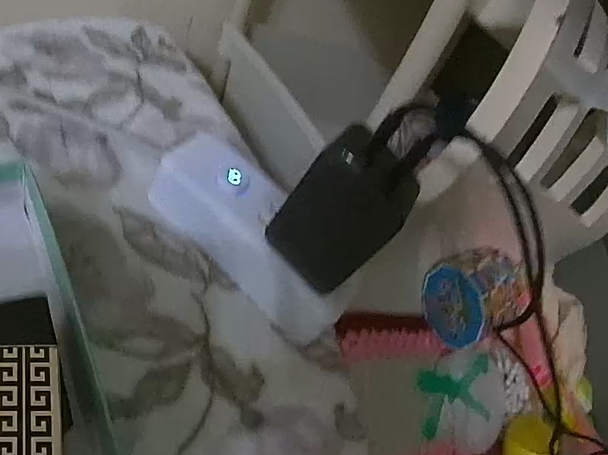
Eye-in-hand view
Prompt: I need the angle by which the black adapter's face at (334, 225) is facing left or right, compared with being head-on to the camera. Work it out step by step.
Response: Normal (right, down, forward): [-0.43, 0.47, -0.77]
Result: 26° left

